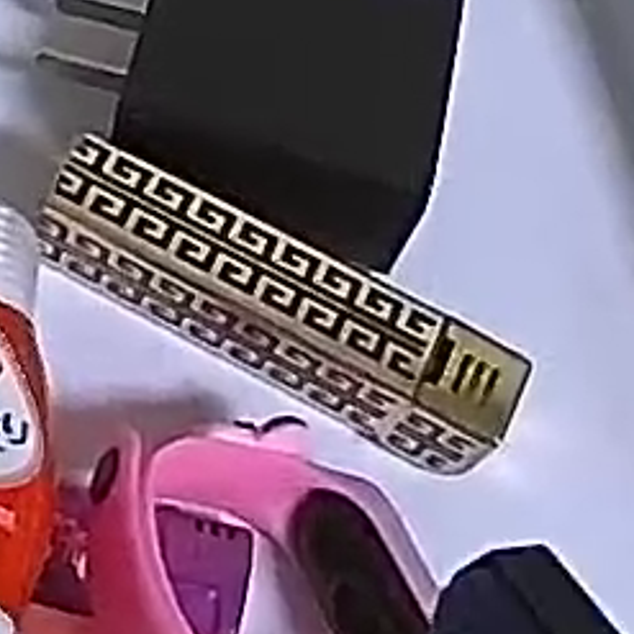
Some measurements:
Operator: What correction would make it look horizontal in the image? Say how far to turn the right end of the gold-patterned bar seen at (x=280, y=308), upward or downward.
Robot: turn it up by 28°
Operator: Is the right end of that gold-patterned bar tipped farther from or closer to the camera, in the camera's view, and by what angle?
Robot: farther by 2°
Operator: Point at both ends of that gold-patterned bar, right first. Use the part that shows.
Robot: (x=509, y=429) and (x=49, y=187)
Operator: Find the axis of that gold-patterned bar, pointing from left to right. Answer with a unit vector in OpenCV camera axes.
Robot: [0.88, 0.46, 0.06]
